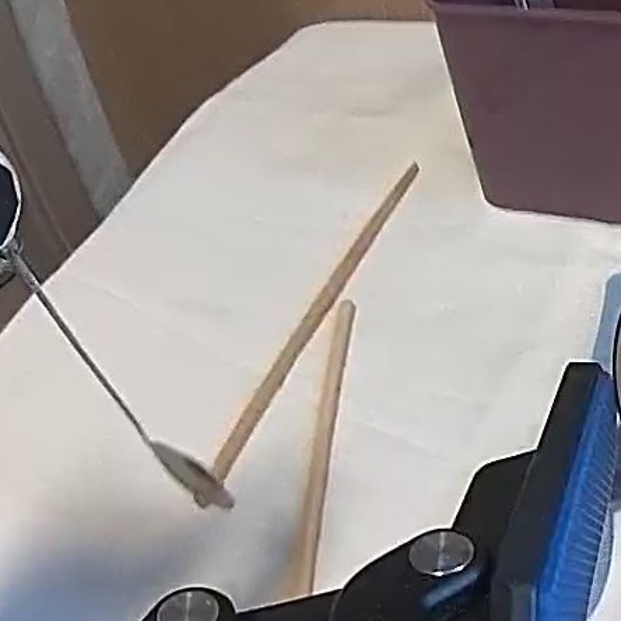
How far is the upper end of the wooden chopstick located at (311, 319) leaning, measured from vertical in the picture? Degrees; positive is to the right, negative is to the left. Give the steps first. Ends: upper (416, 164); lower (214, 477)
Result: 33
